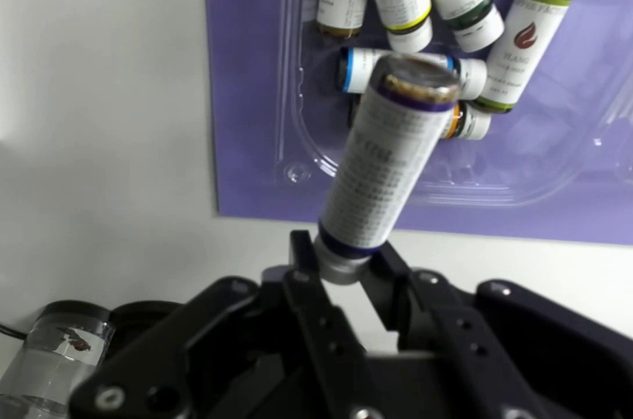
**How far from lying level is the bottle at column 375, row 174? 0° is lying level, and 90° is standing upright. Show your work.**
Ends: upper column 427, row 56; lower column 328, row 281
Axis, lower to upper (right, down, forward): (0.25, -0.74, -0.62)
Up: (0.02, 0.62, -0.78)
Result: 2°

